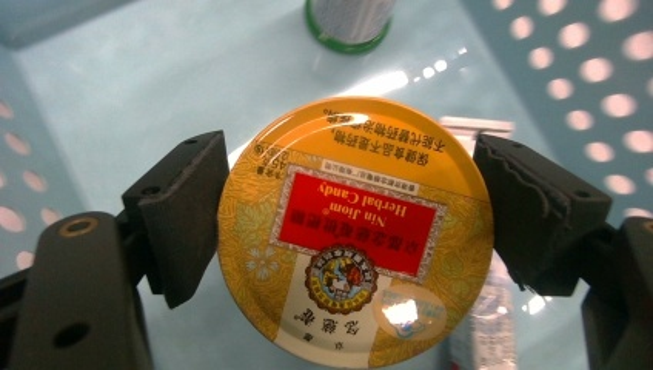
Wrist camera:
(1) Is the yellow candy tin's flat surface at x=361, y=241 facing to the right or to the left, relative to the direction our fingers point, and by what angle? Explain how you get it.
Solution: Normal (right, down, forward): (0.02, -0.07, -1.00)
Fingers: (0.00, -0.30, 0.95)
Result: To the right by 1 degree
